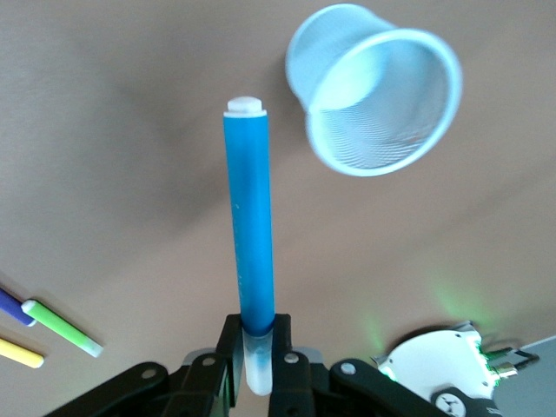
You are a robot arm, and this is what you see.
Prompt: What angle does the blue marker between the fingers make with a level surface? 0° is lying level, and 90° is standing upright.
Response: 16 deg.

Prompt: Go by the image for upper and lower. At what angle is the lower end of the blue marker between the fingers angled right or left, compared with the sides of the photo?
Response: Right by 3 deg.

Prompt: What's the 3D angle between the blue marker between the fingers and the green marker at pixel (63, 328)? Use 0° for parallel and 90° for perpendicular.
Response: 25 deg.

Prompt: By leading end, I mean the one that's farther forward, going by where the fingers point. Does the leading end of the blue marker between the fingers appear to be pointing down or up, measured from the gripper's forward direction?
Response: Down.

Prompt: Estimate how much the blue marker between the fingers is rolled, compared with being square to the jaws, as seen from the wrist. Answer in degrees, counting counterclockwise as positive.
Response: 0

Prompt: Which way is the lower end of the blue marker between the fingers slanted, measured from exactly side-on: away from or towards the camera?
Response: Away.

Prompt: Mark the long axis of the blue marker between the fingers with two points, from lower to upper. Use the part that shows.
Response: (261, 395) and (247, 97)

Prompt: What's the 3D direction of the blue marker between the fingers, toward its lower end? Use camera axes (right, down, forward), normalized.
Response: x=0.02, y=0.92, z=0.39

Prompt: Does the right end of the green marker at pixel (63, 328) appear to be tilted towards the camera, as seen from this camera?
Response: Nope.

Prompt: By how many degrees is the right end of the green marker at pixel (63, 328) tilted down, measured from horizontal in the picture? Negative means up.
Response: 33

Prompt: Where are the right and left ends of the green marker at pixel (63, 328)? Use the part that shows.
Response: (100, 352) and (24, 302)

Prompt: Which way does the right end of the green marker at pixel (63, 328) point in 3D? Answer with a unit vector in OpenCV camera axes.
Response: x=0.29, y=0.70, z=0.65

